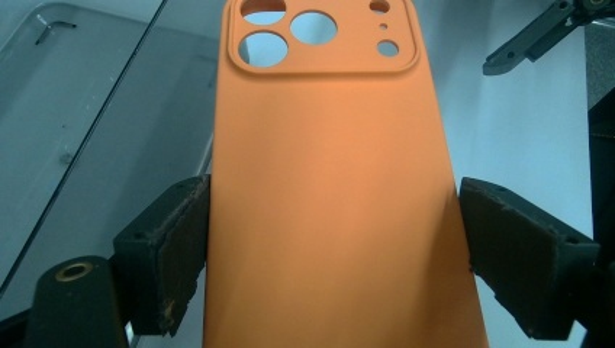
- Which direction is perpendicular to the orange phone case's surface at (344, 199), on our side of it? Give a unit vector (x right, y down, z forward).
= x=0.05, y=-0.28, z=-0.96
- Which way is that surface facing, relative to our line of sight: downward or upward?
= Upward
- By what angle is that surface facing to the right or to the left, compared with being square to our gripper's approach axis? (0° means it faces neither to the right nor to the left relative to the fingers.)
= To the right by 4°
